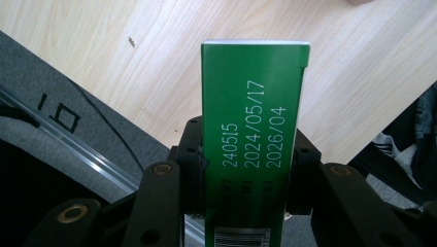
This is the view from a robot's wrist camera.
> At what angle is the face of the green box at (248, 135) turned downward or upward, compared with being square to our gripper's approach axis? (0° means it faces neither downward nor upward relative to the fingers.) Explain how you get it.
Normal (right, down, forward): (-0.04, 0.32, -0.95)
Fingers: (0.00, -0.30, 0.95)
Result: 1° down
